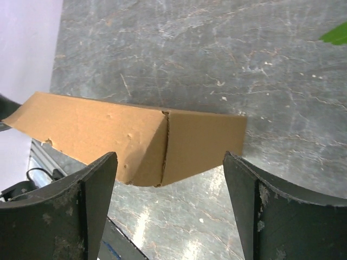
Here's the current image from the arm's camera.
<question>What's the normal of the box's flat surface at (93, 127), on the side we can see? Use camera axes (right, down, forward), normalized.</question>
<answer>x=-0.46, y=-0.46, z=-0.76</answer>
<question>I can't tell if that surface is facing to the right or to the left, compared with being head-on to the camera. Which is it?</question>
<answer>to the left</answer>
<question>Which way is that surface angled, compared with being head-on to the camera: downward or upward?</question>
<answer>upward</answer>
